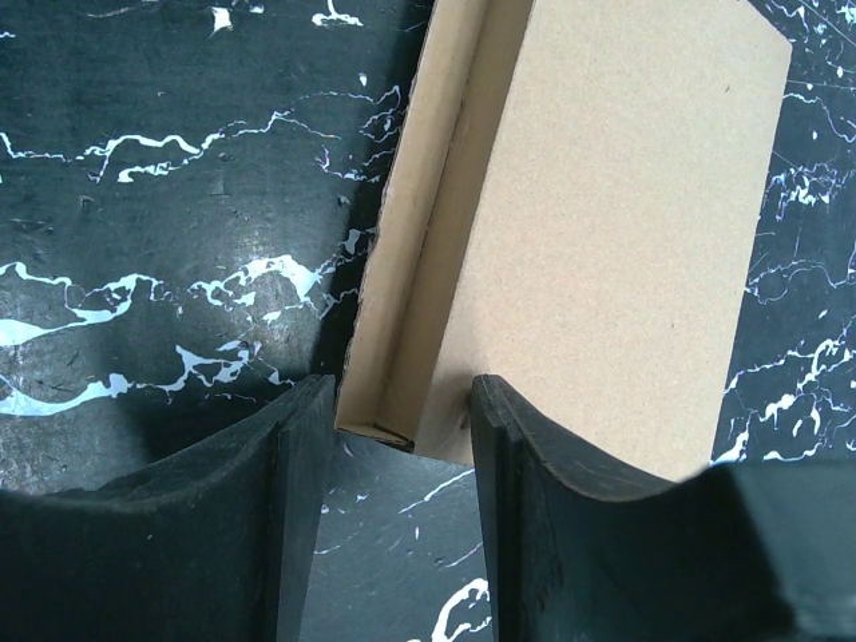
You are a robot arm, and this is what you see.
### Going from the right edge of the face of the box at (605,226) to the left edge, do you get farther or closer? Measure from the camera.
closer

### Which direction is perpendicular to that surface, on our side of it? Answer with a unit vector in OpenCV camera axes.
[0.47, 0.02, -0.88]

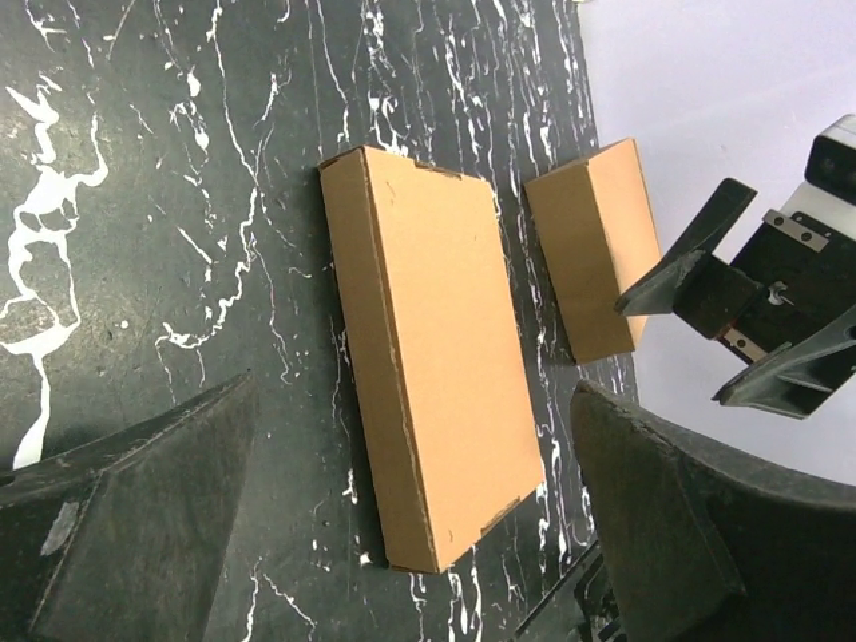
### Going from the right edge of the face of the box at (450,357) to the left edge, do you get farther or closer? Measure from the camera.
closer

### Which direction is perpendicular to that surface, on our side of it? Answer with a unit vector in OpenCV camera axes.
[0.82, -0.16, -0.55]

